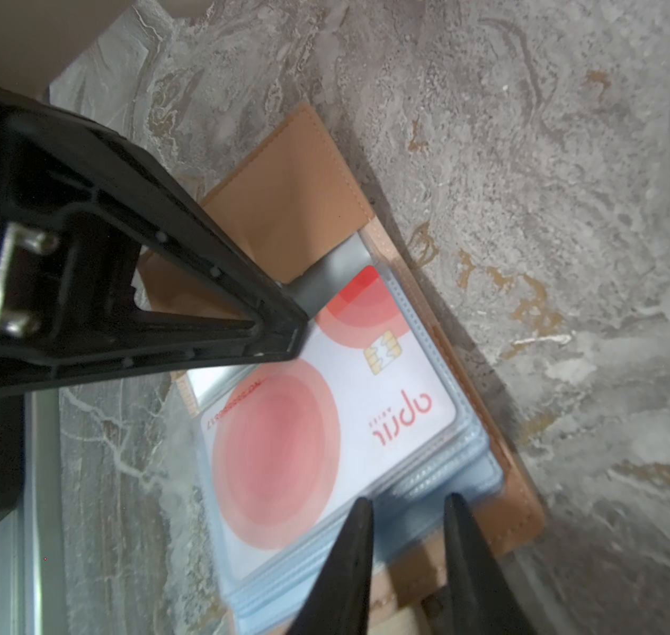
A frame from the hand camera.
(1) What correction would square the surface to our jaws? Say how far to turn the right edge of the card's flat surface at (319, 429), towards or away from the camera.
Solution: Turn it away from the camera by 25°.
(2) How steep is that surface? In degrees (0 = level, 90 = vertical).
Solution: 2°.
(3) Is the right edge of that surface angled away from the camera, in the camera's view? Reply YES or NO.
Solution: NO
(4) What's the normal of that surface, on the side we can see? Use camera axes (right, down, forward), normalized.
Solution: x=-0.59, y=-0.25, z=-0.77
